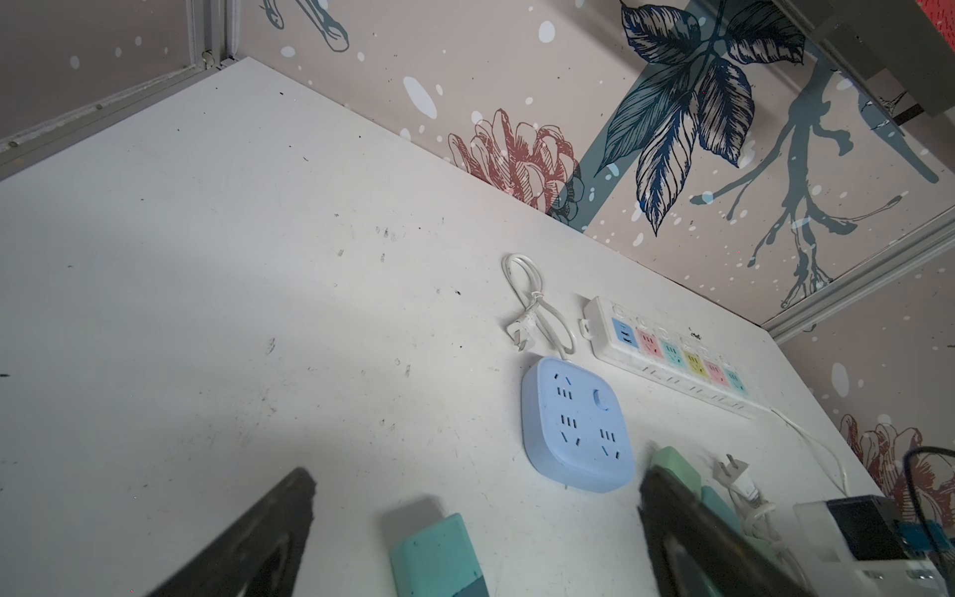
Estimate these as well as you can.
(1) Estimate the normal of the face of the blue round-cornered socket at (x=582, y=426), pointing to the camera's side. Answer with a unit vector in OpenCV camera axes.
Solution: [0.46, -0.62, -0.64]
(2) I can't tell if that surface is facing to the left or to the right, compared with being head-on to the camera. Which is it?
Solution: right
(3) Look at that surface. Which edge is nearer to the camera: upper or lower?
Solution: the lower edge
